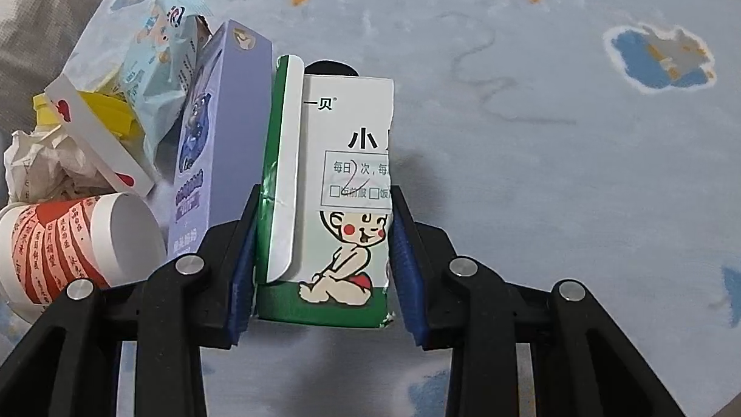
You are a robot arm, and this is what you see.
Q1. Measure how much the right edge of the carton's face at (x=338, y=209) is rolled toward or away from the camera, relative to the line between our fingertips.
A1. 0 degrees

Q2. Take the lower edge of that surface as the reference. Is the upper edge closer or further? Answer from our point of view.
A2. further

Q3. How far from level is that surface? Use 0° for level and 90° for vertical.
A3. 17 degrees

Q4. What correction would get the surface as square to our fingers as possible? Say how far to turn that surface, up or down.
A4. turn it 45 degrees down

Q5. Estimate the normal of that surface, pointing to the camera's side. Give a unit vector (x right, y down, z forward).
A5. (0.12, -0.24, -0.96)

